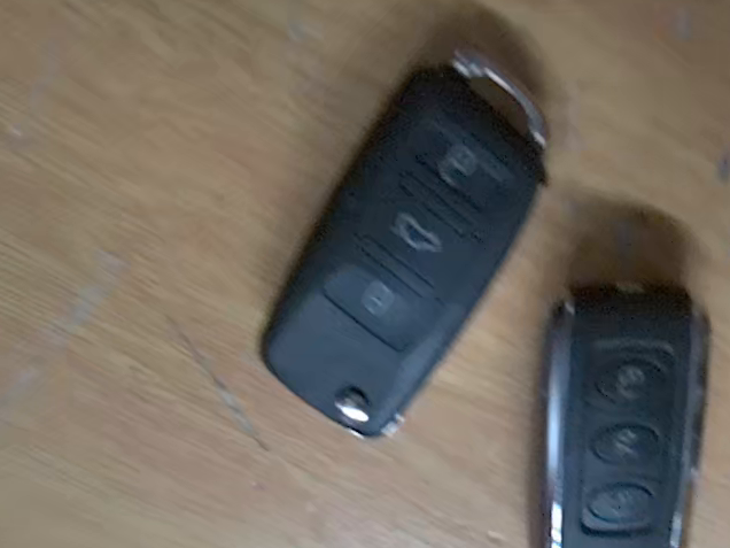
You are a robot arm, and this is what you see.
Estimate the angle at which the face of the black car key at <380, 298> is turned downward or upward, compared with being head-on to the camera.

downward by 10°

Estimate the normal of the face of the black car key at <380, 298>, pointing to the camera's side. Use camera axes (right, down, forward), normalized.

[-0.15, 0.15, -0.98]

